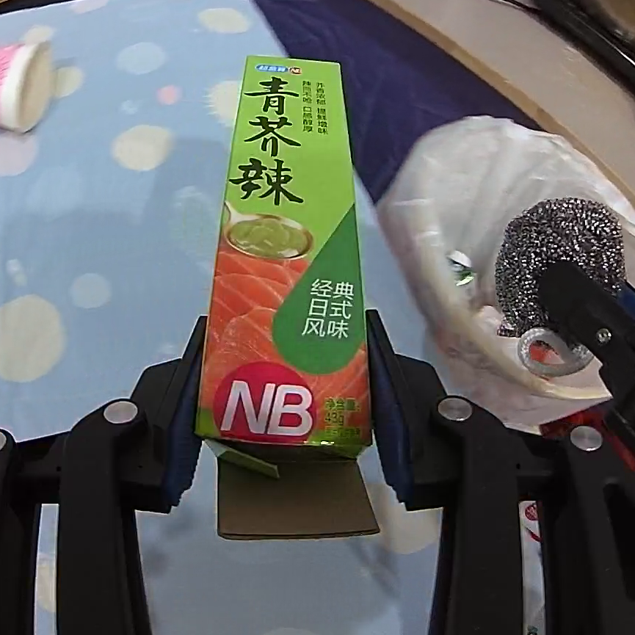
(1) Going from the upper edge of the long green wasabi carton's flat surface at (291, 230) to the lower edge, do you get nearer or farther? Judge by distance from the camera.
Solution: Nearer.
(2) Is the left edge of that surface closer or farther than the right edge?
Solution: Closer.
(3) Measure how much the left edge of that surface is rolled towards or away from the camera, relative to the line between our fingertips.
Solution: Towards by 6°.
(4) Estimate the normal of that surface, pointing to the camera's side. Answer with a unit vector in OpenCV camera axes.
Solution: (0.17, -0.44, -0.88)
